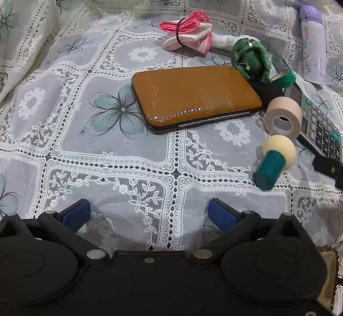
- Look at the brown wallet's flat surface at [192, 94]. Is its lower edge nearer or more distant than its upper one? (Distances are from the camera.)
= Nearer
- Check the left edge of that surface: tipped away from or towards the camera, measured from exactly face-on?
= Towards
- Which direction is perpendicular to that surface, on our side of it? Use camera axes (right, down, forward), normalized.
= (0.16, -0.40, -0.90)
